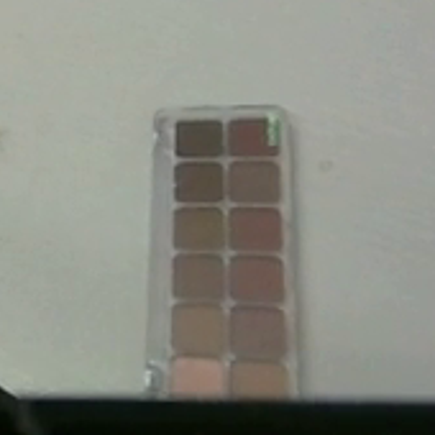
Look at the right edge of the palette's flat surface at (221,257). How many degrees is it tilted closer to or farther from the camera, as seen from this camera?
closer by 4 deg

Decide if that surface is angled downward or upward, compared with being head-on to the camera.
up

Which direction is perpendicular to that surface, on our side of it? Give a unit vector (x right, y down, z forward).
(-0.07, -0.42, -0.90)

